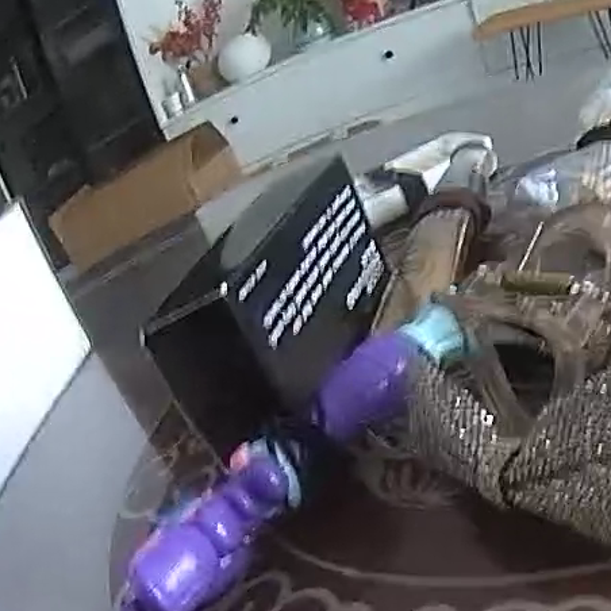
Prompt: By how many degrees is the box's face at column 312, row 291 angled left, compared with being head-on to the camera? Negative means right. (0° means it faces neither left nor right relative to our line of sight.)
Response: -60

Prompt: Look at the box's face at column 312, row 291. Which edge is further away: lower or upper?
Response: The upper edge

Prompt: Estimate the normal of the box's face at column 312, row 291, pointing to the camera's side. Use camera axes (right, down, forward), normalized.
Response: (0.84, -0.25, -0.49)

